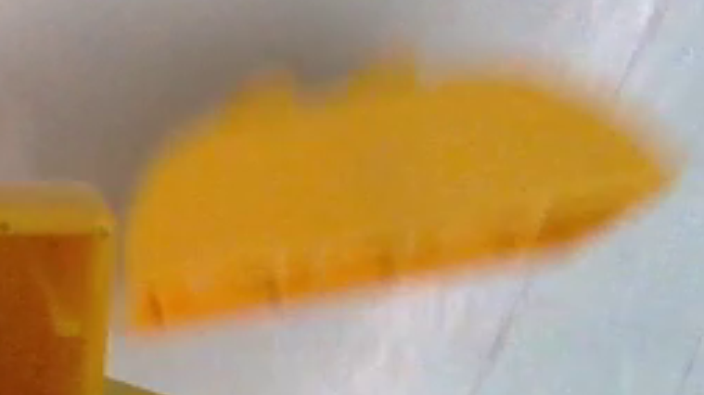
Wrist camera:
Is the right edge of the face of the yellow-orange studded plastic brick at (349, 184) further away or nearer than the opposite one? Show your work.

Normal (right, down, forward): x=0.20, y=-0.35, z=-0.92
Result: further away

